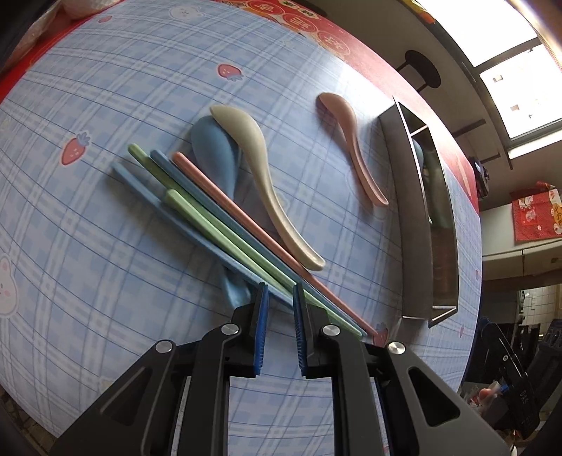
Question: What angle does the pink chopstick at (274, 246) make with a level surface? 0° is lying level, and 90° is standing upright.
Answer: 4 degrees

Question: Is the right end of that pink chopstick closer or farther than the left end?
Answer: farther

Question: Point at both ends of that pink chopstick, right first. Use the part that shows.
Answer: (377, 335) and (173, 154)

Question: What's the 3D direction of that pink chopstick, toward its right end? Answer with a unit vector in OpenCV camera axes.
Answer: [0.71, 0.66, 0.26]

